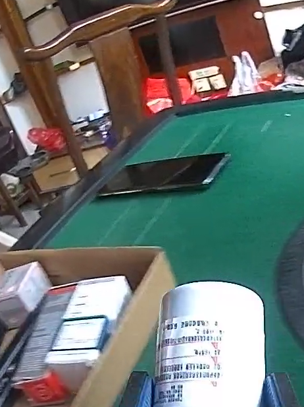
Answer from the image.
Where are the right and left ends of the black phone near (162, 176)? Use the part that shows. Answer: (230, 167) and (96, 187)
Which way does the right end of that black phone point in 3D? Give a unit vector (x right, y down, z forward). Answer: x=0.84, y=-0.10, z=-0.54
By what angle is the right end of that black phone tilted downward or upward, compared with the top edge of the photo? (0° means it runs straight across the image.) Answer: 8 degrees upward
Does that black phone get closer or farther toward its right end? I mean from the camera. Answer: Closer
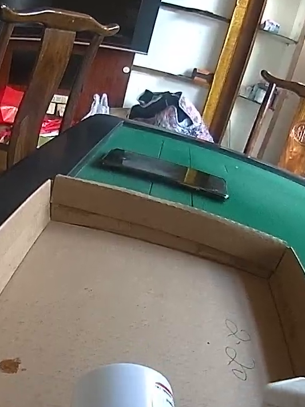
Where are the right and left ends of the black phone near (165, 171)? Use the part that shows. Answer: (229, 192) and (100, 155)
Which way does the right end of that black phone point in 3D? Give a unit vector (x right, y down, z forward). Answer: x=0.96, y=0.28, z=-0.05
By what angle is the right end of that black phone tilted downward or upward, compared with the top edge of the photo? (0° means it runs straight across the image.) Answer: 16 degrees downward
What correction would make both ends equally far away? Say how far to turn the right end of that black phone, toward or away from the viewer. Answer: Turn it 2 degrees away from the viewer
